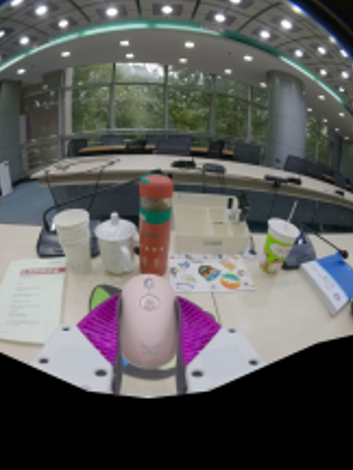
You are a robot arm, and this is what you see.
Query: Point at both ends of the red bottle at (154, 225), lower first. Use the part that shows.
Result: (152, 274) and (156, 175)
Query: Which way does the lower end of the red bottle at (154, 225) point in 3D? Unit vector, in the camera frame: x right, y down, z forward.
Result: (-0.09, 0.89, 0.44)
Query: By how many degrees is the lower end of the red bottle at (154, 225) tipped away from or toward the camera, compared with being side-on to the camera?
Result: Away by 25 deg
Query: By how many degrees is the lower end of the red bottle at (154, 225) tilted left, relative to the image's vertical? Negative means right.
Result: 2
